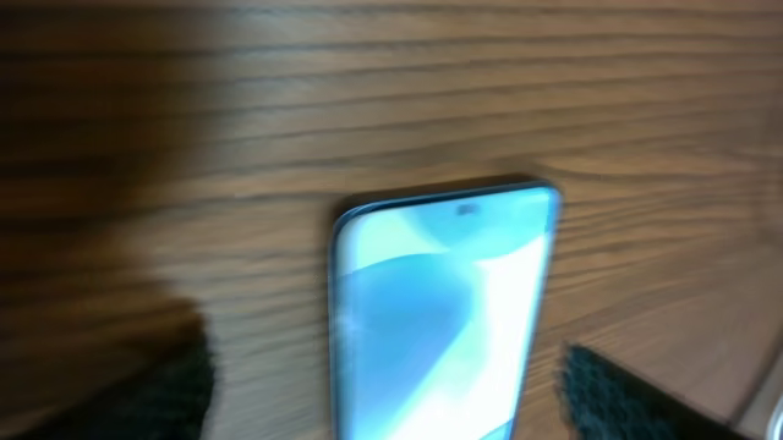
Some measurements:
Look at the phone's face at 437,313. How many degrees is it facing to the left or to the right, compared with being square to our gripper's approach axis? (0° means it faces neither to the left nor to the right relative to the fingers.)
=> to the right by 26 degrees
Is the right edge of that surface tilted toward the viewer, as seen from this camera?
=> no
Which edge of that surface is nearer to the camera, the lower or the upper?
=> the upper edge
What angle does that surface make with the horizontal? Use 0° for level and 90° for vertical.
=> 2 degrees
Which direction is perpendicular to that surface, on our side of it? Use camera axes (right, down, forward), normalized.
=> x=0.44, y=0.34, z=-0.83
